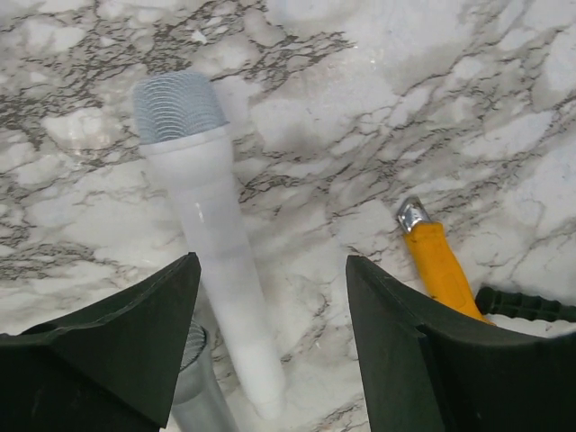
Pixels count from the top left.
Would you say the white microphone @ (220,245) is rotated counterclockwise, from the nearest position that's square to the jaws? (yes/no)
Yes.
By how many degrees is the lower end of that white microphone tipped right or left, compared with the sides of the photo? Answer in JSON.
{"direction": "right", "degrees": 17}
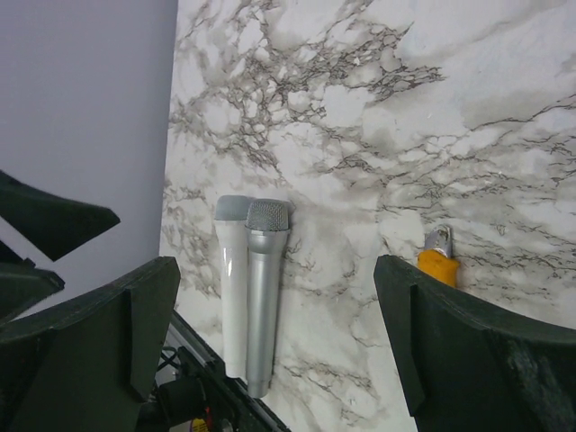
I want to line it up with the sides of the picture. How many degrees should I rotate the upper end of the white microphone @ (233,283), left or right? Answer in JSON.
{"turn": "right", "degrees": 3}
